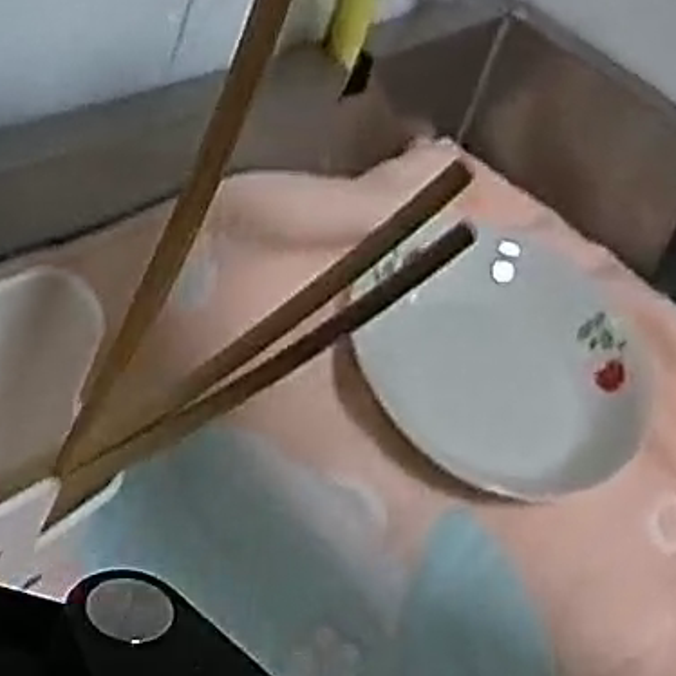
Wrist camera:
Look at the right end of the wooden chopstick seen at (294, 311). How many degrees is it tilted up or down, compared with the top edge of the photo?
38 deg up.
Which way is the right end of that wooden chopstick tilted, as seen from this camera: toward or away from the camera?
Toward the camera.
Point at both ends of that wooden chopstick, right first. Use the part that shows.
(468, 163) and (107, 443)
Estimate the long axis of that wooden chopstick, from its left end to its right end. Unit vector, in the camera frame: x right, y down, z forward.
[0.79, -0.53, -0.32]
